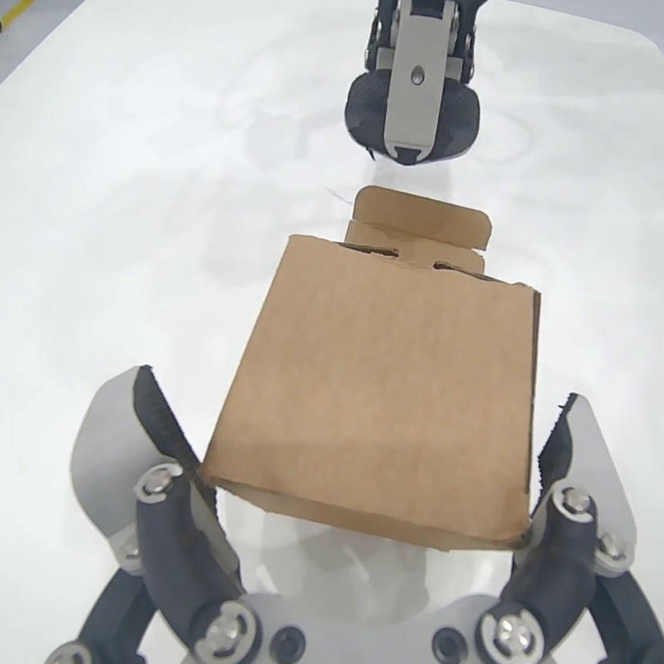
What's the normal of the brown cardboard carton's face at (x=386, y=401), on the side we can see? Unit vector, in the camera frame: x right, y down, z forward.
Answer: [-0.03, -0.55, -0.83]
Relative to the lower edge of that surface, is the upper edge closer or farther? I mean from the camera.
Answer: farther
